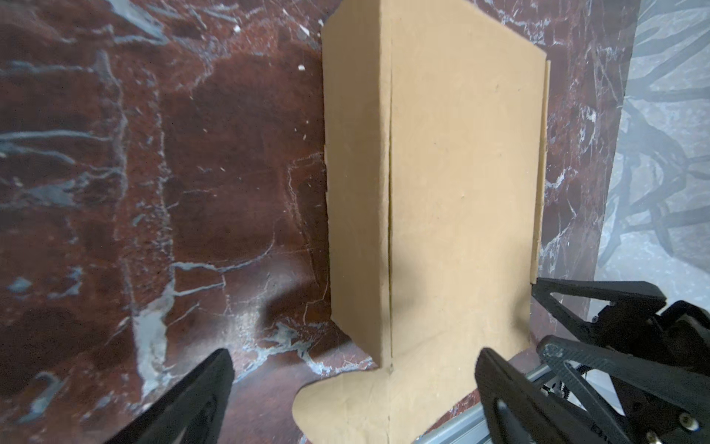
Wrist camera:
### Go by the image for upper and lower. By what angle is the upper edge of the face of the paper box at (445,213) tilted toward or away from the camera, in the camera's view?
Toward the camera by 8°

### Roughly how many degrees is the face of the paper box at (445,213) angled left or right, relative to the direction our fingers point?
Right by 35°

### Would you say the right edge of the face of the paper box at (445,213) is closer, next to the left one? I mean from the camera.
No

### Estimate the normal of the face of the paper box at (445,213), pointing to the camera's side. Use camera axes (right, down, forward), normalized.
[0.57, 0.10, -0.82]

